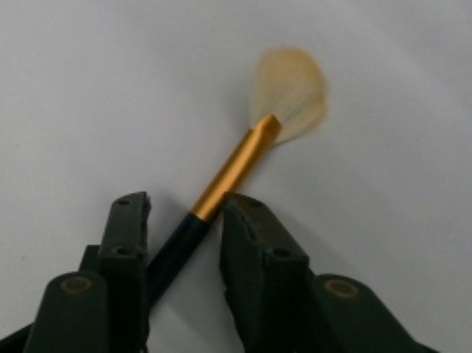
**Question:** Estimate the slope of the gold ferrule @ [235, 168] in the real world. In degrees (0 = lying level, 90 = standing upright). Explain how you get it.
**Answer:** Ends: lower [197, 217]; upper [276, 117]
Axis, upper to lower (right, down, forward): x=-0.60, y=0.78, z=-0.15
Up: x=0.11, y=-0.20, z=-0.97
Result: 4°

